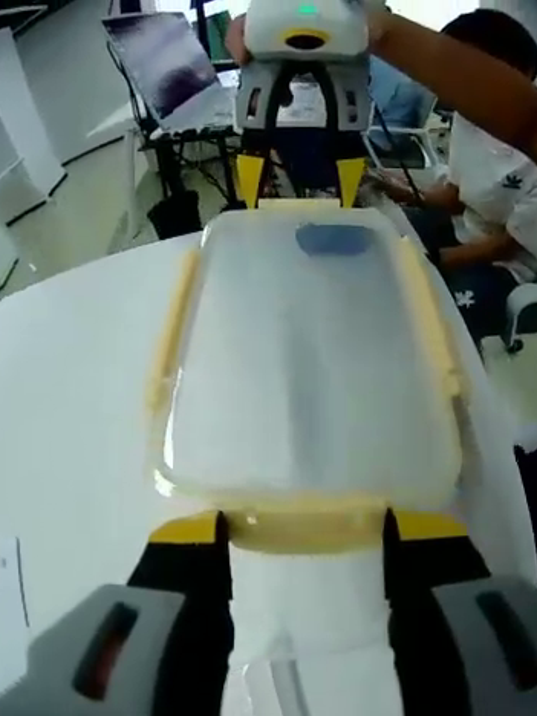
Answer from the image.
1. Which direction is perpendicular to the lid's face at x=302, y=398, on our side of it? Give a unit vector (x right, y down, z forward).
(-0.08, -0.51, -0.86)
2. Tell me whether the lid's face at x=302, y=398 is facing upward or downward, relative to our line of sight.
upward
